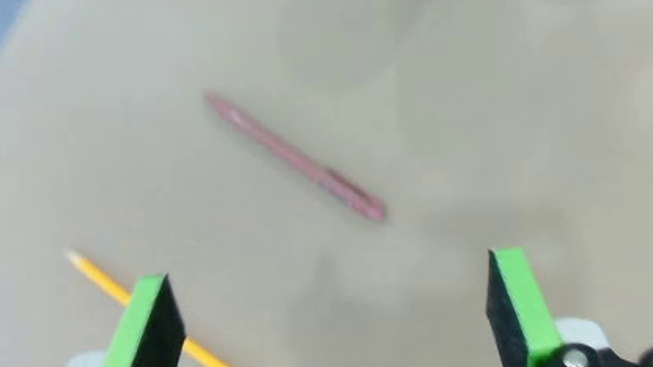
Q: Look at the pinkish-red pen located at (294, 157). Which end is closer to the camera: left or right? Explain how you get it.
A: Ends: left (204, 95); right (385, 217)
Axis, right to left (right, down, forward): (-0.79, -0.53, 0.31)
Result: Right.
